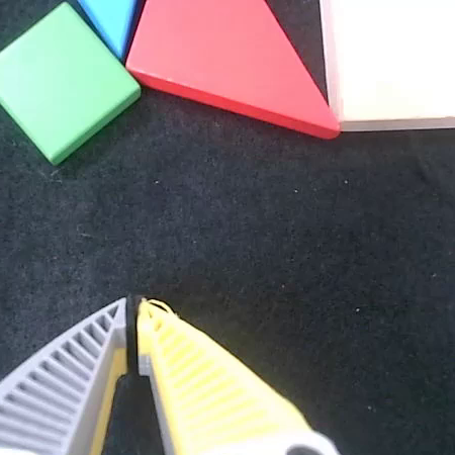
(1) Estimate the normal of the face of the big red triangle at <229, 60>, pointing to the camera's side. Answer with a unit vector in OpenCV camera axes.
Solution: [0.14, -0.15, -0.98]
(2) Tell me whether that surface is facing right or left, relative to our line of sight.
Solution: Right
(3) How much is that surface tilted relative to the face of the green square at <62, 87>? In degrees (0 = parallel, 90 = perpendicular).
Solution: 3 degrees
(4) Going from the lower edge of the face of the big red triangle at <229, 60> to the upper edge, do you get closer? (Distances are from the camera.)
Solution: No
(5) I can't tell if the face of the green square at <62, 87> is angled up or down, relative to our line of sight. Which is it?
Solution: Up
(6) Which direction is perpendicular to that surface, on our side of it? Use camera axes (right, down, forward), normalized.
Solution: [0.18, -0.11, -0.98]
